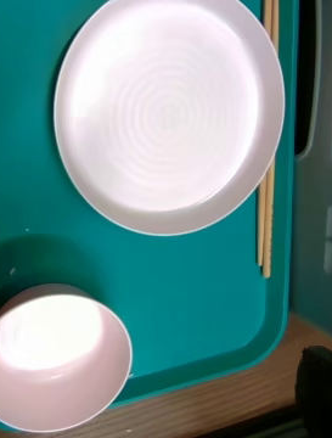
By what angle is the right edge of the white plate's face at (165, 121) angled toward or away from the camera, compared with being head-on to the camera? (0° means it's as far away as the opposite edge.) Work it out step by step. Normal (right, down, forward): [0.36, 0.27, -0.89]
Result: away by 21 degrees
